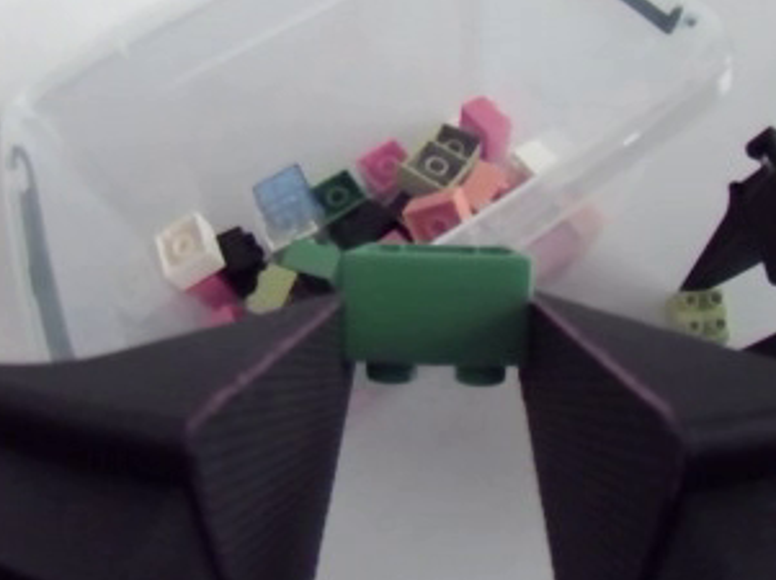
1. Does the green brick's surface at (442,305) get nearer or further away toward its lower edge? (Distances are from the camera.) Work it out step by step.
Normal (right, down, forward): [-0.07, 0.24, -0.97]
Result: further away
